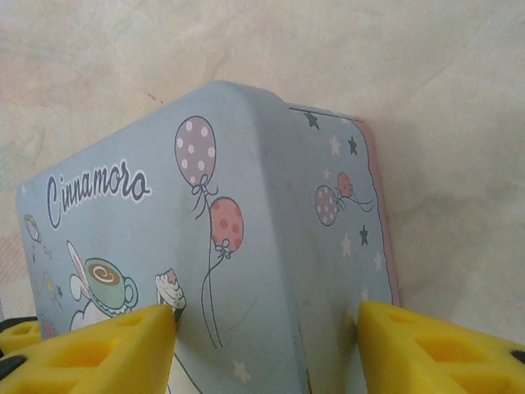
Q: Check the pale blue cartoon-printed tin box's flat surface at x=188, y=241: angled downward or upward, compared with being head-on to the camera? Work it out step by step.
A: Normal (right, down, forward): (-0.60, 0.13, -0.79)
Result: Downward
